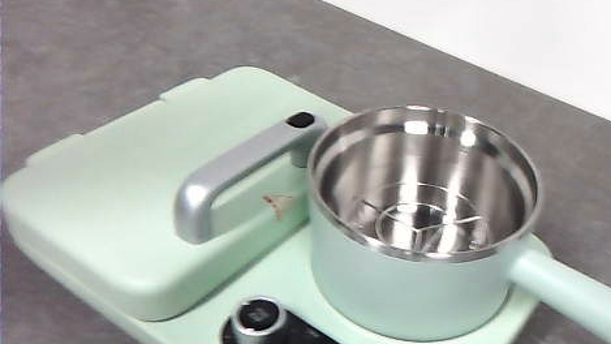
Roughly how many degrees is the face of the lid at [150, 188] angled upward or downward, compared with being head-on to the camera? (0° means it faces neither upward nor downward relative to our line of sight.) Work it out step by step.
Normal (right, down, forward): x=-0.02, y=-0.78, z=-0.62
Result: 51° upward.
